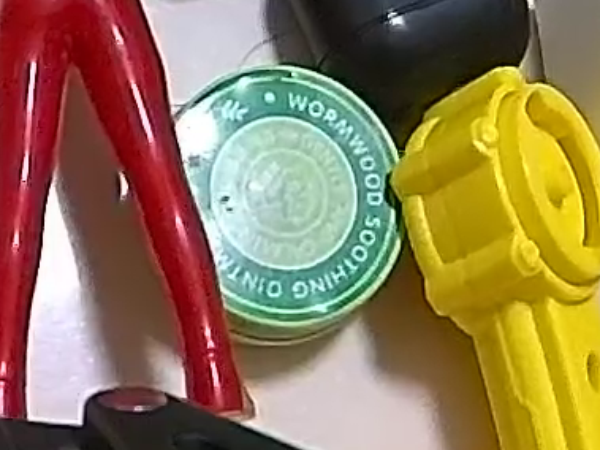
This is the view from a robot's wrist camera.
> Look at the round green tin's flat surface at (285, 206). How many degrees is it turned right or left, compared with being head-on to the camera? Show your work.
Normal (right, down, forward): [0.34, -0.32, -0.88]
Result: 20 deg right
